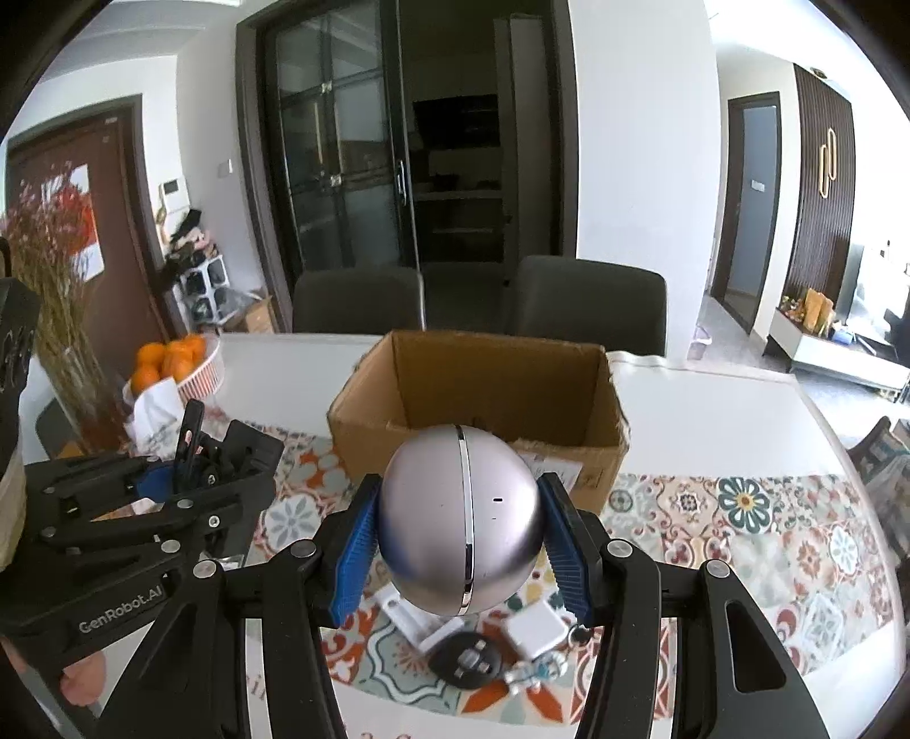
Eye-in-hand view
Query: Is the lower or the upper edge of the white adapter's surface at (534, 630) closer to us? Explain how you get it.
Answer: Normal (right, down, forward): (-0.03, -0.83, -0.56)
Result: The lower edge
